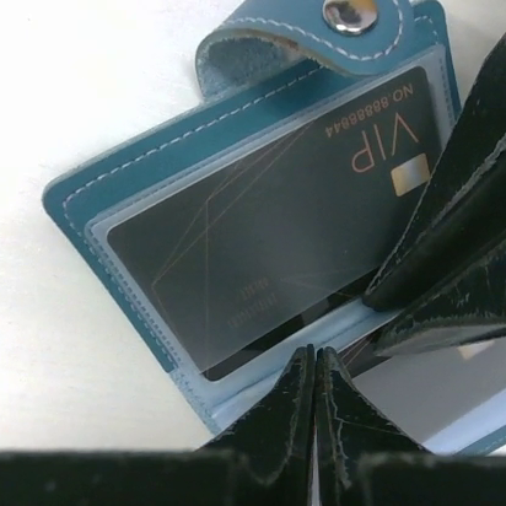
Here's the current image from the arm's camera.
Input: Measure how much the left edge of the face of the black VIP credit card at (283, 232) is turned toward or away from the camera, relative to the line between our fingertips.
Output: 20° toward the camera.
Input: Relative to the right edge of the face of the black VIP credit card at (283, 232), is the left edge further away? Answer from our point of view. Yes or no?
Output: No.
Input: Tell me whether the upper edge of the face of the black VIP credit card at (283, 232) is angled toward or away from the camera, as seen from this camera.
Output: Toward the camera.
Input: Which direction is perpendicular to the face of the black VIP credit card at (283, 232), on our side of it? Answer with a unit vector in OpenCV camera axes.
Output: (0.23, 0.30, -0.93)
